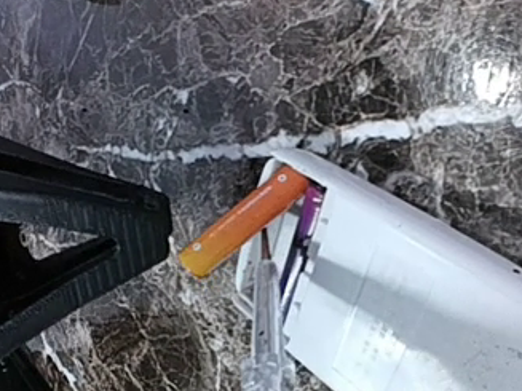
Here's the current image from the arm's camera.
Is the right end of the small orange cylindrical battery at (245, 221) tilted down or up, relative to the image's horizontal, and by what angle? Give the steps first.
Ends: right (303, 174); left (187, 270)
Result: Up by 40 degrees.
